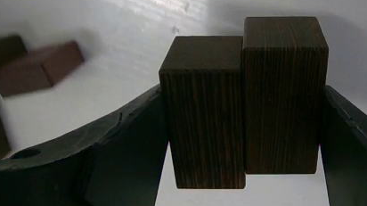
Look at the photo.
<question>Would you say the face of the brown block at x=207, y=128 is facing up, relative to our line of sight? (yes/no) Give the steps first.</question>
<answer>Normal (right, down, forward): [-0.16, 0.60, -0.79]
Result: No.</answer>
